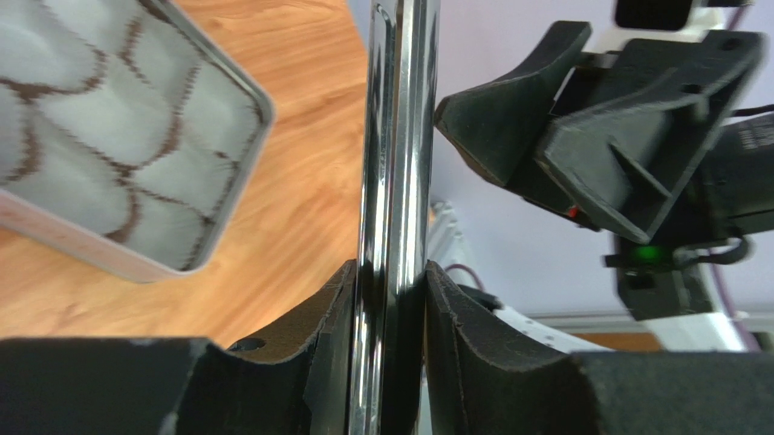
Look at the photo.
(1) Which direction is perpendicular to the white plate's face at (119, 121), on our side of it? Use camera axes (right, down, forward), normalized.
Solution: [0.83, -0.15, -0.54]
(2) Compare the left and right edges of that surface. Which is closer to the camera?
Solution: Left
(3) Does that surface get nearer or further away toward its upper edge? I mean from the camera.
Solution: Further away
